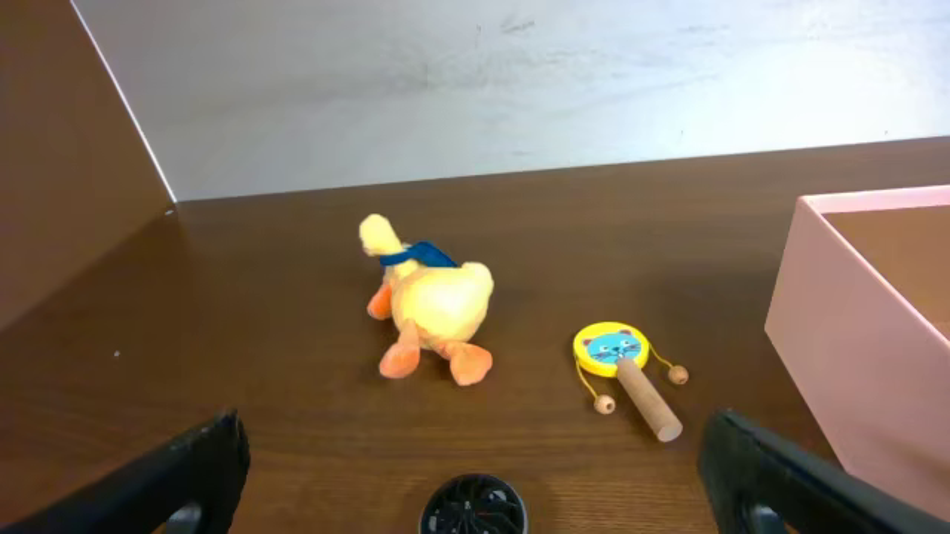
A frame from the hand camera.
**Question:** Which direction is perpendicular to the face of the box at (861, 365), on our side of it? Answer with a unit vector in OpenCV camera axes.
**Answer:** (-0.98, 0.06, 0.18)

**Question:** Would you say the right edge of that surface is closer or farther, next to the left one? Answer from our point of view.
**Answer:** Closer

